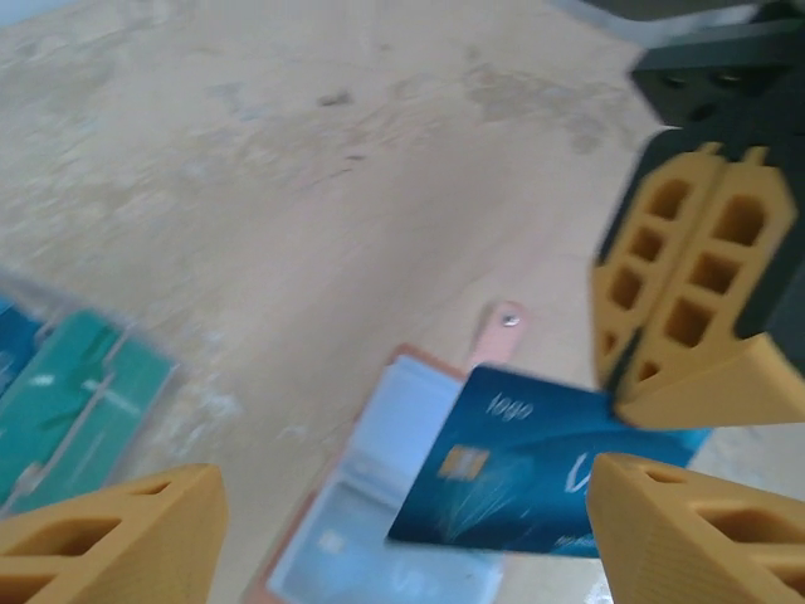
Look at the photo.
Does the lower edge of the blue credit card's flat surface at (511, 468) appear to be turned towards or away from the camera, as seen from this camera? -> away from the camera
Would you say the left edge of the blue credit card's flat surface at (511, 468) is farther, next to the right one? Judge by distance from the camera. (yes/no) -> no
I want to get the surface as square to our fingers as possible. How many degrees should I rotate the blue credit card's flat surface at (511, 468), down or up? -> turn it down by 4 degrees
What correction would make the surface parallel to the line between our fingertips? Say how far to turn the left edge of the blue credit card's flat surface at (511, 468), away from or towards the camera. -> turn it away from the camera by 15 degrees
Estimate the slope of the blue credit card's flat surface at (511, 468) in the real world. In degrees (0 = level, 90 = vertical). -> 54 degrees
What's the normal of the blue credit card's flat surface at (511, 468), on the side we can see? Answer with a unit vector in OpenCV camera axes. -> [0.26, 0.37, -0.89]
